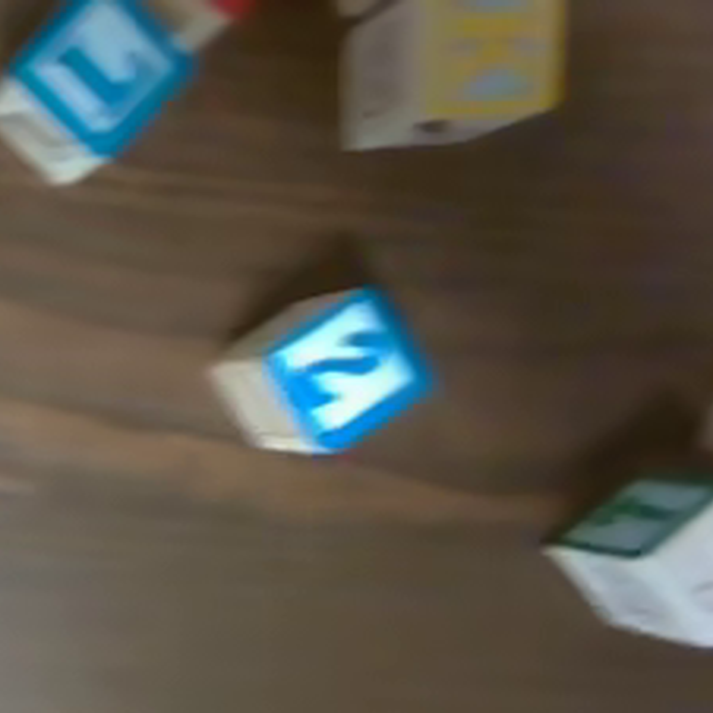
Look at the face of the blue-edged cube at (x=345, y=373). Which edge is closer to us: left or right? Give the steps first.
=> Normal (right, down, forward): [0.48, -0.06, -0.87]
Result: Left.
